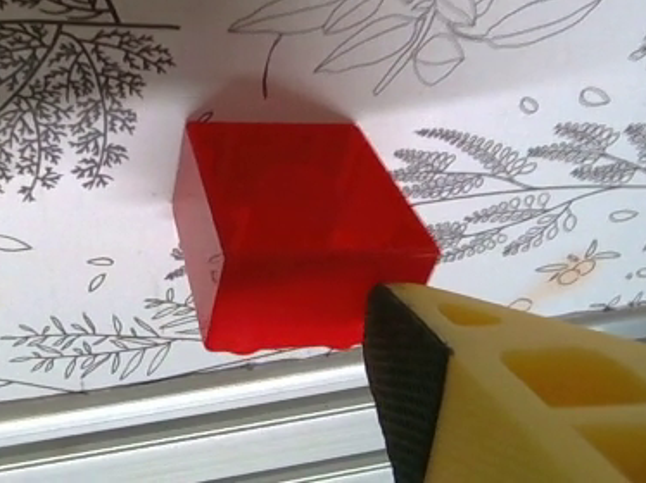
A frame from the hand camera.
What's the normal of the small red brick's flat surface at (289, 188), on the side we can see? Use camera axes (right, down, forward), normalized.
[0.25, -0.66, -0.71]
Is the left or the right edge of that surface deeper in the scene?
right
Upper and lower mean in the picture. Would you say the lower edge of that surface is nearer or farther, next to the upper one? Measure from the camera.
nearer
